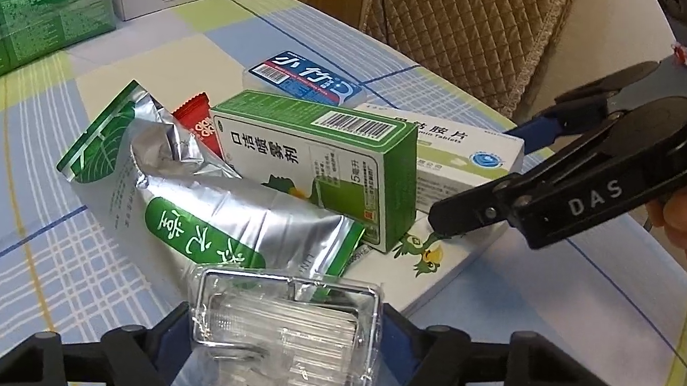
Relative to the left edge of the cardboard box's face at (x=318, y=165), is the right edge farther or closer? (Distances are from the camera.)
Closer.
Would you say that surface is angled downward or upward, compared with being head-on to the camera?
Downward.
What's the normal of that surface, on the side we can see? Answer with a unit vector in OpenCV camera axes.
x=-0.56, y=0.49, z=-0.67
